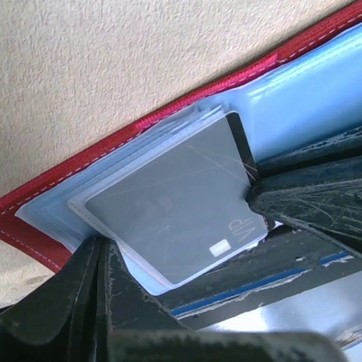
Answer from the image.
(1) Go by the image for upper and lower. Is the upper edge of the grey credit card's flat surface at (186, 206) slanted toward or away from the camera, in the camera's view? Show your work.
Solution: Normal (right, down, forward): (0.35, 0.68, -0.64)
Result: toward the camera
